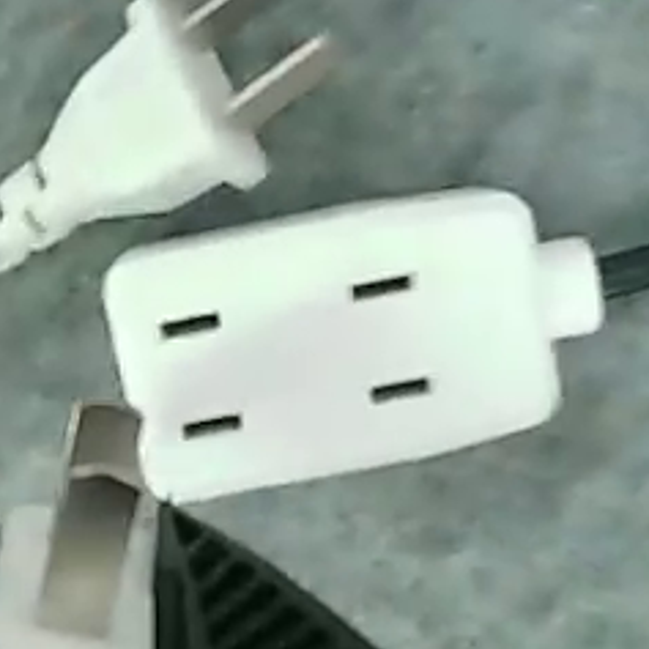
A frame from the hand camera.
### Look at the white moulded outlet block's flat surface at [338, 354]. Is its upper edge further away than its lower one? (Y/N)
N

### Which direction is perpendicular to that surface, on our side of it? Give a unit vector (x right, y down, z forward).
x=0.00, y=0.20, z=-0.98

